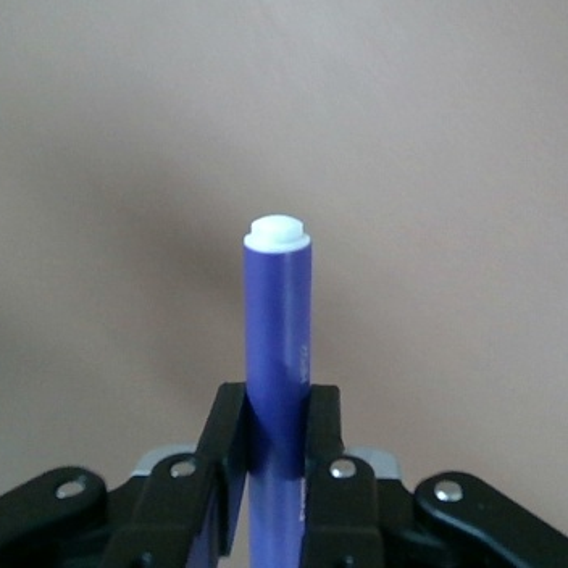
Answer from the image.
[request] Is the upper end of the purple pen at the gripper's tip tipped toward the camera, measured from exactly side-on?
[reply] yes
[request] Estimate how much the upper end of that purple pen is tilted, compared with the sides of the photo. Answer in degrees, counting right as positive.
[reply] 0
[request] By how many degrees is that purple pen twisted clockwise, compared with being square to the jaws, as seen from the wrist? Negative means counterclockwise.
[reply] 2
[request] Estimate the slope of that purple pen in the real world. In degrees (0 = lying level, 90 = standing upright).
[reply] 1°
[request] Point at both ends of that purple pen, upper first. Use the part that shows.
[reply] x=277, y=215 and x=277, y=567
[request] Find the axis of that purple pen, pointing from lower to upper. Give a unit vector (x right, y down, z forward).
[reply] [0.00, -0.95, -0.32]
